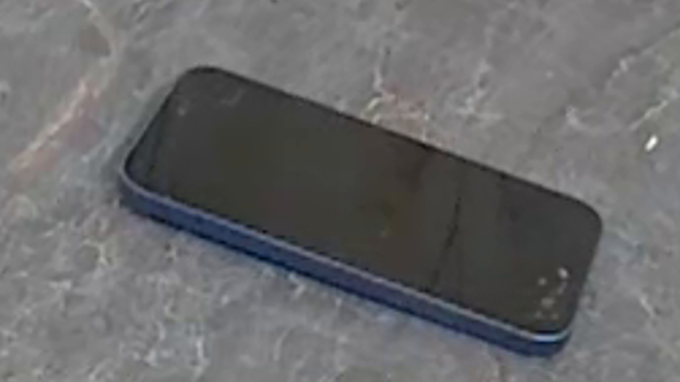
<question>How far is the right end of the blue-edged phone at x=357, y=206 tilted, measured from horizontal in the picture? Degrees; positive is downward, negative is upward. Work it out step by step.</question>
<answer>Ends: right x=582, y=292; left x=133, y=121
Result: 21</answer>
